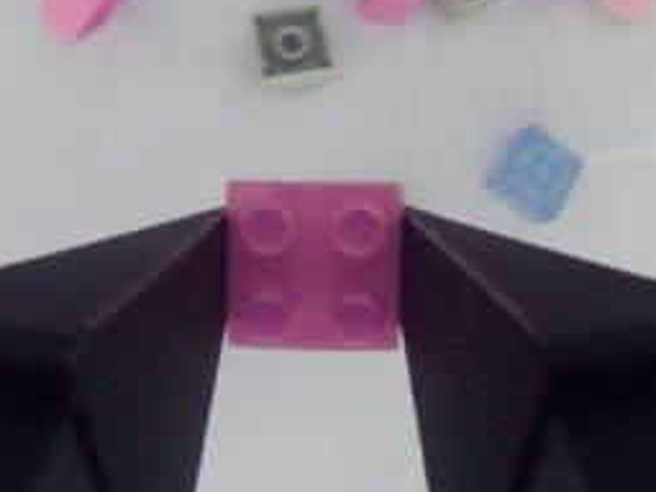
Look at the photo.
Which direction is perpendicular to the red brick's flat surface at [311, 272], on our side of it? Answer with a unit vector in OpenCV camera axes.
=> x=-0.03, y=0.23, z=-0.97
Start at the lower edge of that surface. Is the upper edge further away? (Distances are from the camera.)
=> nope
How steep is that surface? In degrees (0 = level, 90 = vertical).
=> 16°
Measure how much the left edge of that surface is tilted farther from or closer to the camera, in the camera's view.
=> 4° farther
